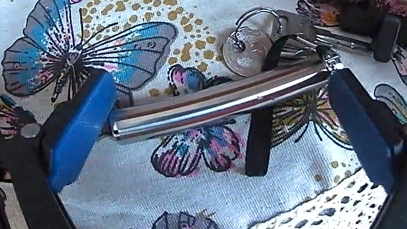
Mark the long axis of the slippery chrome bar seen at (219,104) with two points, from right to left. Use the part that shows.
(325,68) and (110,129)
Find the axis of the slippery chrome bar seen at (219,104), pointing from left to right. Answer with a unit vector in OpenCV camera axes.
(0.96, -0.27, 0.04)
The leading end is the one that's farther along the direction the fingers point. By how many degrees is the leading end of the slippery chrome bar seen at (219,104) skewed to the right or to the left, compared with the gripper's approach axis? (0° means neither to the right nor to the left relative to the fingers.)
75 deg right
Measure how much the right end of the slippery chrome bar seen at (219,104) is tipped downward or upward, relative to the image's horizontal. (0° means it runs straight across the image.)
16 deg up
